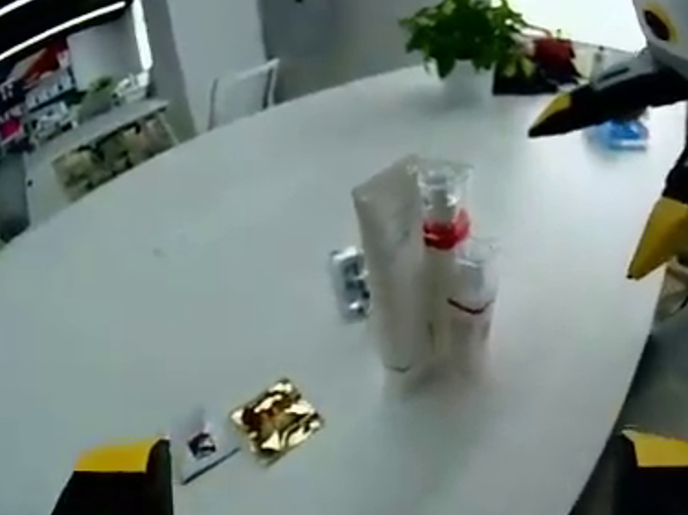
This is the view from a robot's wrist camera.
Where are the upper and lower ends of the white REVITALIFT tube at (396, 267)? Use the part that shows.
(385, 160) and (405, 374)
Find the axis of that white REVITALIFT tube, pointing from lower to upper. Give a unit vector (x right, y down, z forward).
(-0.15, -0.84, -0.52)
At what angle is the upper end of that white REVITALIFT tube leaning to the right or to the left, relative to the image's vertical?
To the left by 6°
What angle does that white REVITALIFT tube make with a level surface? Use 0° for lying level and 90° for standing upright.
86°
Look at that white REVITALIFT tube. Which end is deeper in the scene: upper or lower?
The lower end
